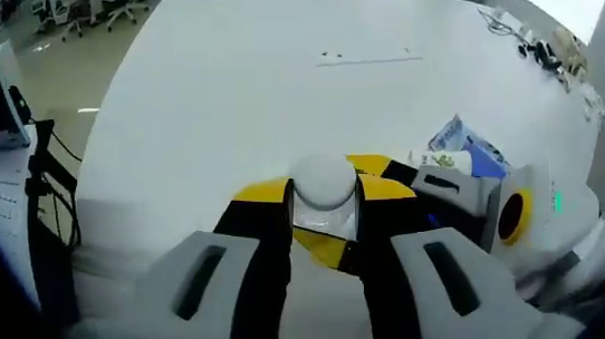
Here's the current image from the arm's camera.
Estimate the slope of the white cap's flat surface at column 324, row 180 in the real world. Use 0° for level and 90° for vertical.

18 degrees

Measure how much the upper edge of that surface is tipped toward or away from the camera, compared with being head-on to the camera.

away by 14 degrees

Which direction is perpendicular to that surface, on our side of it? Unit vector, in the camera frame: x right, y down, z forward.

(-0.14, -0.28, -0.95)

